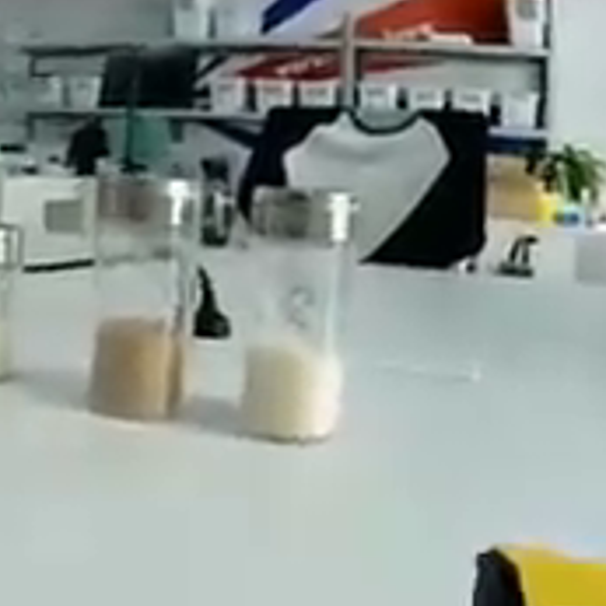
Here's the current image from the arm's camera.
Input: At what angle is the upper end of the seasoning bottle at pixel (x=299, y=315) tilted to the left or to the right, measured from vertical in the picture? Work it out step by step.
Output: Ends: upper (x=311, y=189); lower (x=282, y=441)
Result: 7° to the right
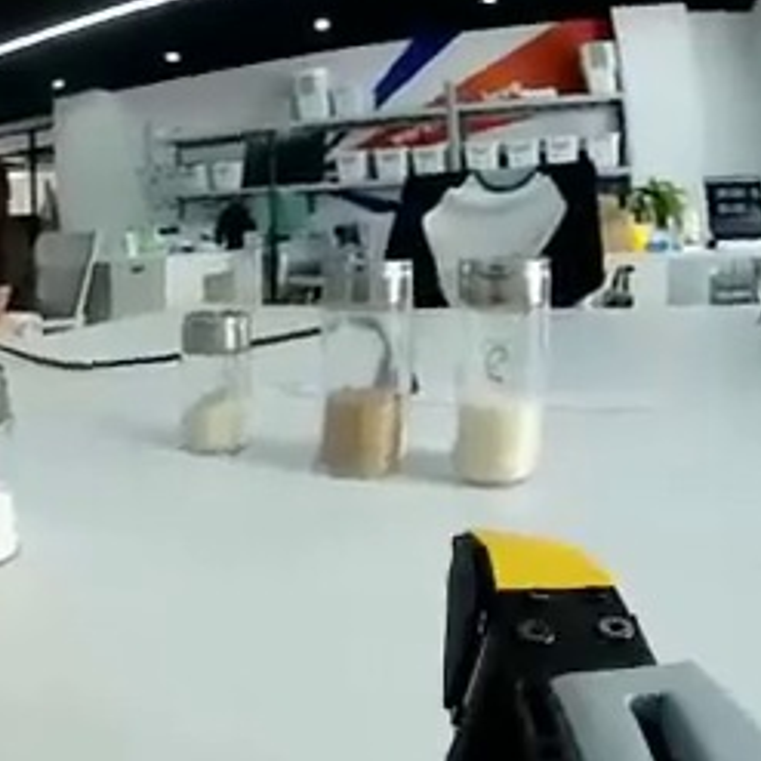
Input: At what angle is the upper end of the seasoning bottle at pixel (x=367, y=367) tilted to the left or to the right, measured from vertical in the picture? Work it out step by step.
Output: Ends: upper (x=367, y=257); lower (x=361, y=476)
Result: 2° to the right
